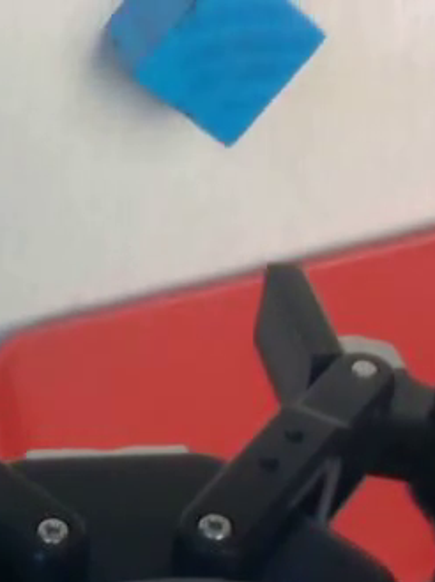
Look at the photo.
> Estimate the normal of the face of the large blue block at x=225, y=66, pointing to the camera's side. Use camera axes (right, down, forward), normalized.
x=0.27, y=0.49, z=-0.83
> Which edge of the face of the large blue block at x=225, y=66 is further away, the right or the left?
Right.
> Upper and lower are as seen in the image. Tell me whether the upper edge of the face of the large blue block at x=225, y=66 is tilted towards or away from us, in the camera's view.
Towards.
